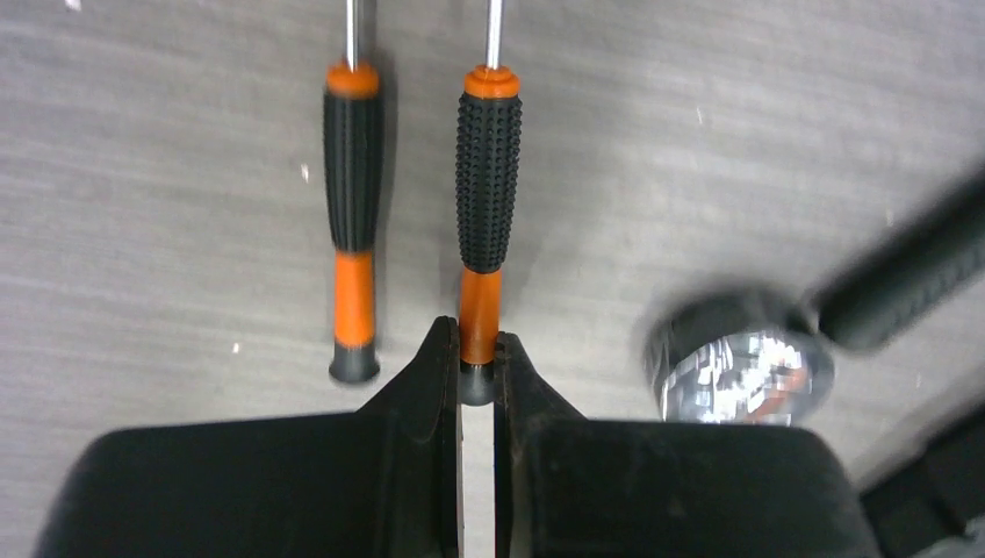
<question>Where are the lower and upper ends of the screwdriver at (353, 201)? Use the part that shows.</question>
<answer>(354, 383) and (354, 0)</answer>
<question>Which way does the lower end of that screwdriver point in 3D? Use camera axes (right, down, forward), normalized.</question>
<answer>[-0.16, 0.80, 0.58]</answer>
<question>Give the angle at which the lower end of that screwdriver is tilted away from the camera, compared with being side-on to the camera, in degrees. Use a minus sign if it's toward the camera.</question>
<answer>32</answer>
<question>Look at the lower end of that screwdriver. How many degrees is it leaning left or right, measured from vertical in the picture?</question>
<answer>0°</answer>
